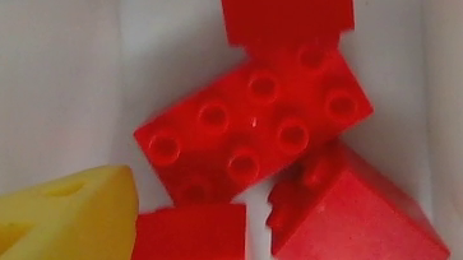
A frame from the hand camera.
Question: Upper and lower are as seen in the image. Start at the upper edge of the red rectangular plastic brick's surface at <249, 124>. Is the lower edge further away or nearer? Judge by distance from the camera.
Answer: further away

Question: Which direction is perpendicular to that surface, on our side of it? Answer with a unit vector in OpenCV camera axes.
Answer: x=-0.12, y=0.23, z=-0.97

